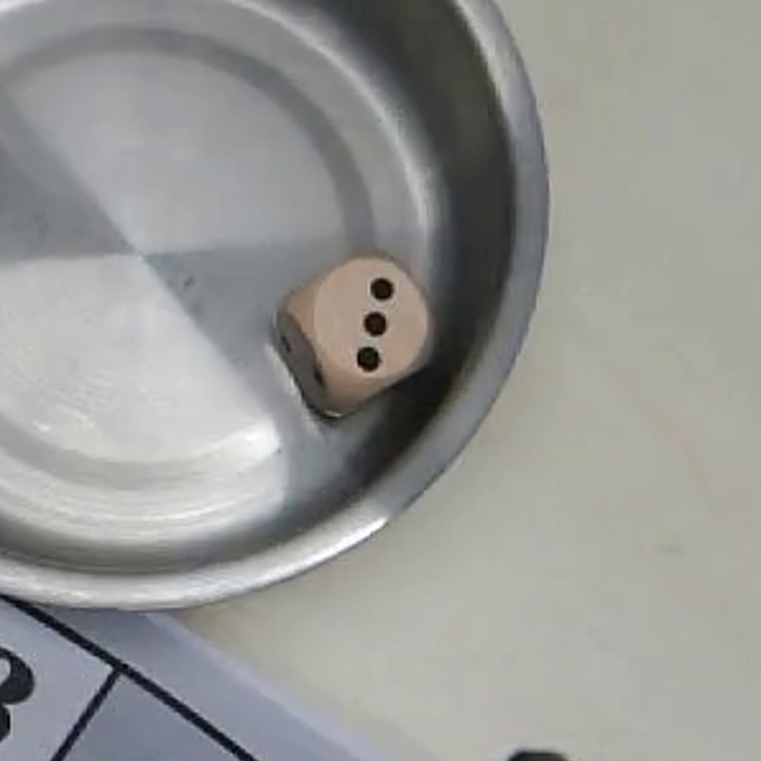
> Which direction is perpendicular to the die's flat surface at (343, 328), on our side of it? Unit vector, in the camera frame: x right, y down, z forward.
(0.23, -0.23, -0.94)
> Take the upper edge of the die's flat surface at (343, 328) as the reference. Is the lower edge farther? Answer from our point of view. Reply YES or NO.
NO
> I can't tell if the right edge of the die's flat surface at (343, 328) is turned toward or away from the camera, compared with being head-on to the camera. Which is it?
Away from the camera.
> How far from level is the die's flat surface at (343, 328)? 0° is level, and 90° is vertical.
5°.
